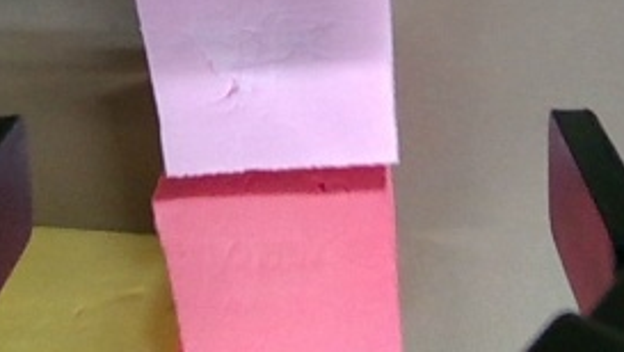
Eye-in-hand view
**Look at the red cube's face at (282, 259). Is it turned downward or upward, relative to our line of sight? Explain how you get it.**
Normal (right, down, forward): (-0.03, 0.65, -0.76)
Result: down

